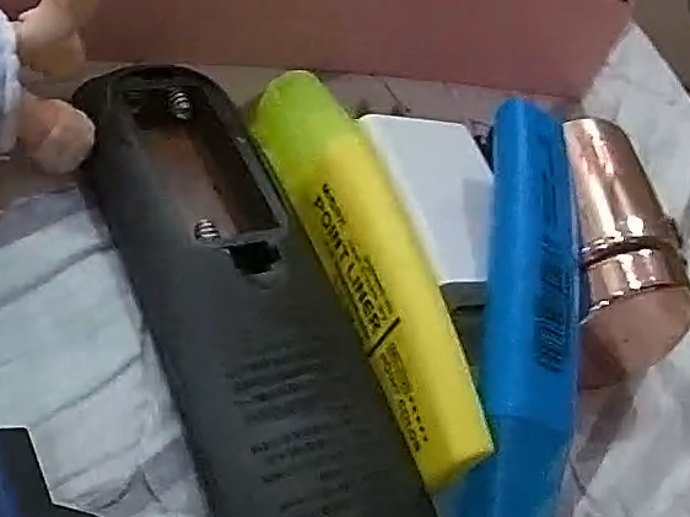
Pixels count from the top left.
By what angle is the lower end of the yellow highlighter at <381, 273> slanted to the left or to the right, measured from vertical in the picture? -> 24 deg right
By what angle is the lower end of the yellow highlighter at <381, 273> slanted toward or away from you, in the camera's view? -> 26 deg toward
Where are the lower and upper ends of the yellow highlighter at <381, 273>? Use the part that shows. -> <461, 478> and <278, 77>
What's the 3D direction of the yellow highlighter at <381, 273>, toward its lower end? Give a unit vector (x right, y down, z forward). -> x=0.39, y=0.80, z=-0.45
